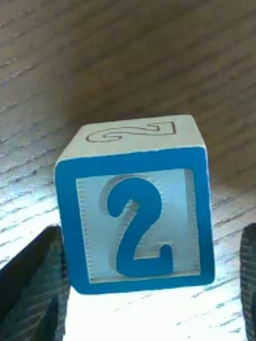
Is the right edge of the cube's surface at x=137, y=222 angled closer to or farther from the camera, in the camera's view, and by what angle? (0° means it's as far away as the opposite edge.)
closer to the camera by 1 degree
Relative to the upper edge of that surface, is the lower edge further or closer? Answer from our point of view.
further
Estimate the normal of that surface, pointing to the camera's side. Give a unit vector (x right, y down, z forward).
x=-0.04, y=0.32, z=-0.95
